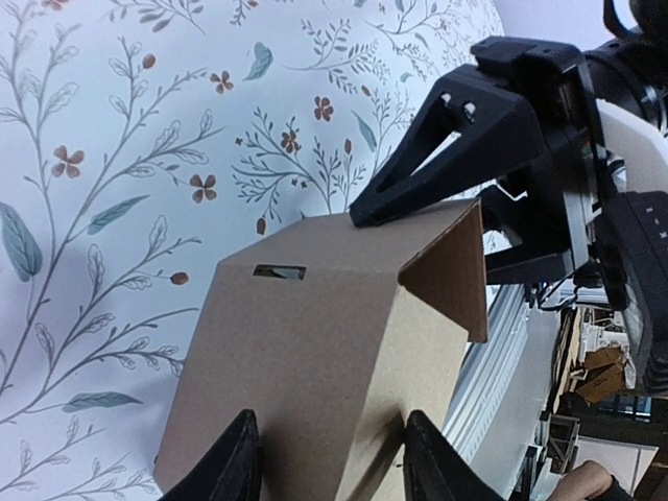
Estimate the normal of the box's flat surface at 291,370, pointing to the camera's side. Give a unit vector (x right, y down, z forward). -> [-0.65, -0.40, -0.65]
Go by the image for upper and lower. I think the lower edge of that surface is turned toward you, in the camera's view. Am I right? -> Yes
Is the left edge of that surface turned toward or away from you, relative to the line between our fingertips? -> Away from me
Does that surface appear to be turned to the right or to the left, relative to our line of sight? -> To the left
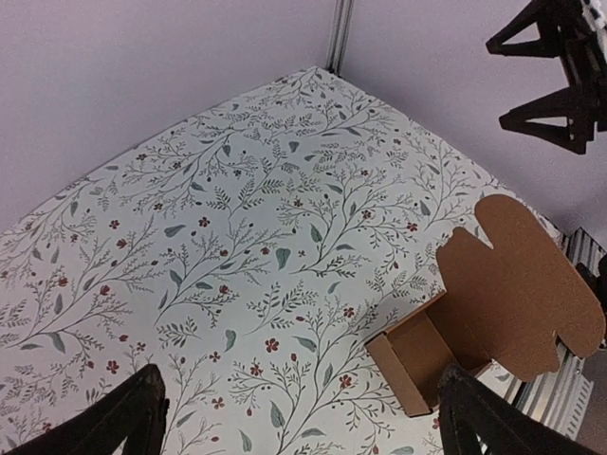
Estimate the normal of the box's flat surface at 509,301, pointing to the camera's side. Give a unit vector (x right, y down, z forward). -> [-0.89, 0.32, -0.33]
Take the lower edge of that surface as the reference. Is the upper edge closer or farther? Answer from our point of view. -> Closer
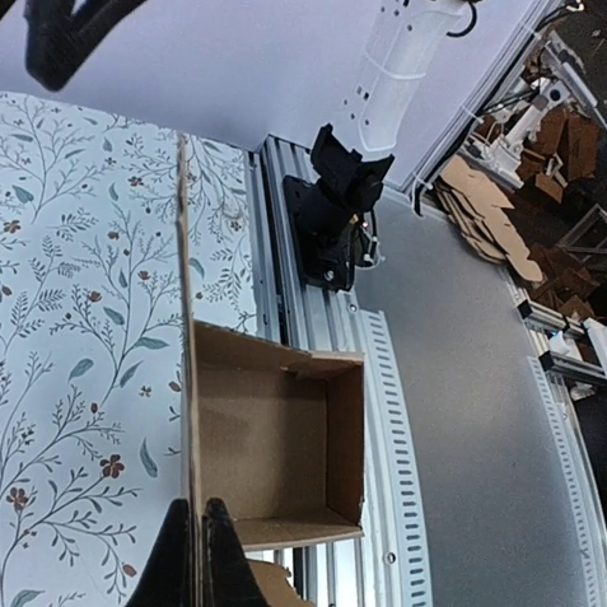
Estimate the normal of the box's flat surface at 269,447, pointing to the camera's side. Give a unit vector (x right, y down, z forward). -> [0.53, -0.20, -0.82]
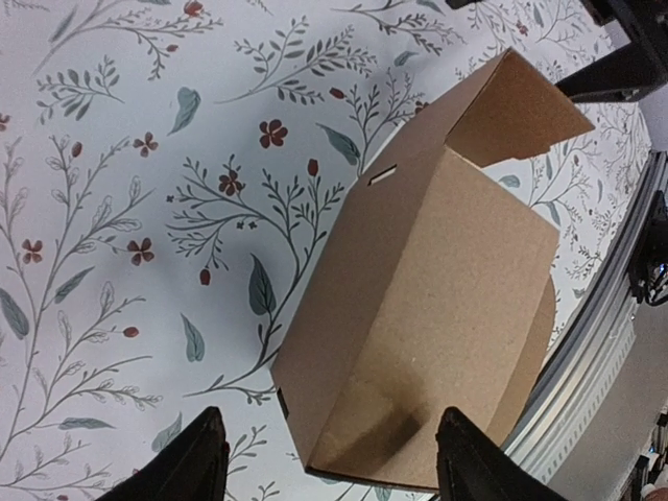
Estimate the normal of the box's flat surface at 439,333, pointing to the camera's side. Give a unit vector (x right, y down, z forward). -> [0.25, -0.01, -0.97]
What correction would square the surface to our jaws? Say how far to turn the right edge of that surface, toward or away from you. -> Turn it 14 degrees toward me
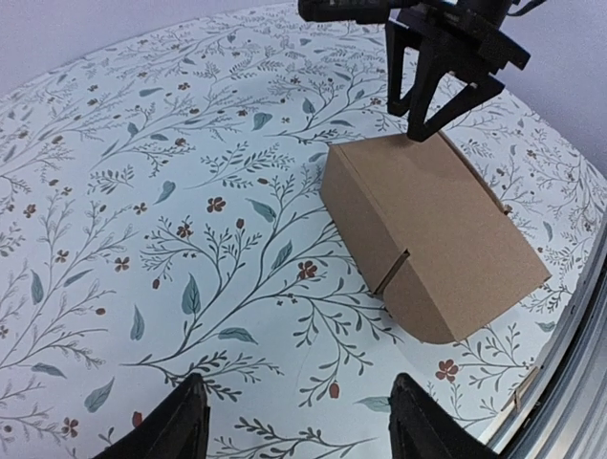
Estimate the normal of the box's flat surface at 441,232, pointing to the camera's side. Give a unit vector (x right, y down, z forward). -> [0.08, -0.56, -0.82]
